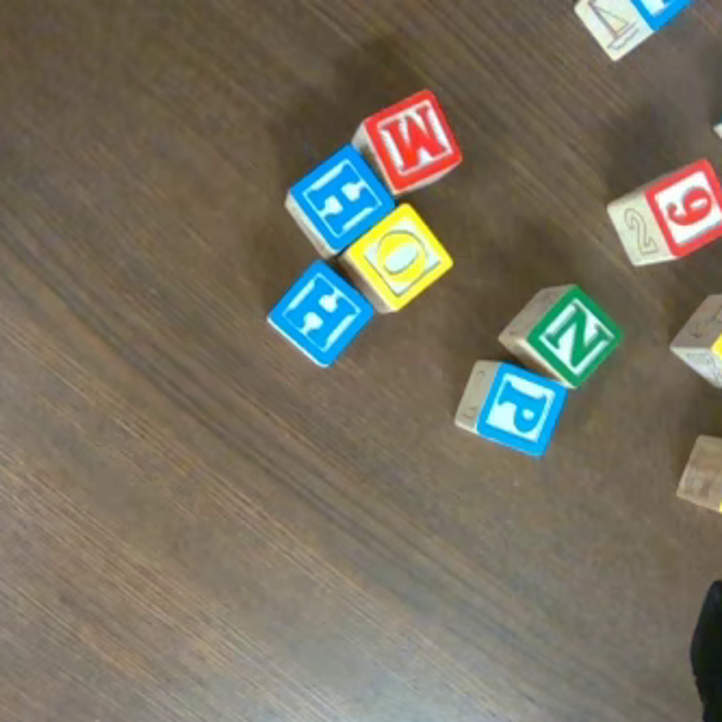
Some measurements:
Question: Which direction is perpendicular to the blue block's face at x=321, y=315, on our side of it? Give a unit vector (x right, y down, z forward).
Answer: [0.15, 0.04, -0.99]

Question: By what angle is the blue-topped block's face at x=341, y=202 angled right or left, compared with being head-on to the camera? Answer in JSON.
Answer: {"direction": "right", "degrees": 7}

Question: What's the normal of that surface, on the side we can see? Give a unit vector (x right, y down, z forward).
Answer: [0.14, 0.03, -0.99]

